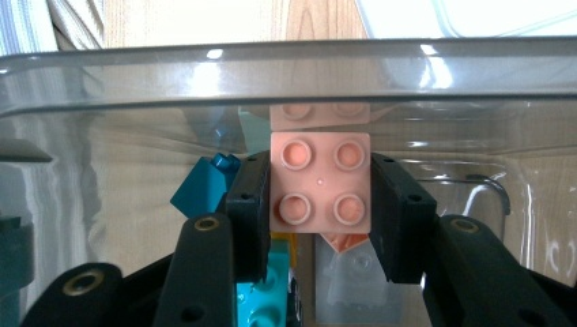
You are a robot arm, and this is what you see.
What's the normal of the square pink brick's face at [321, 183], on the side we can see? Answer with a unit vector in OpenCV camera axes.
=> (-0.04, -0.08, -1.00)
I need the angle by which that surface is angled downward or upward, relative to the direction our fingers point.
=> 23 degrees up.
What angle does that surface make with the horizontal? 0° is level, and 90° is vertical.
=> 6 degrees.
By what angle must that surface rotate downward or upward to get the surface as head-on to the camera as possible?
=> Turn it 1 degree down.
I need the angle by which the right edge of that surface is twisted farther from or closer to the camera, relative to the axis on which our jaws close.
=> 3 degrees closer.
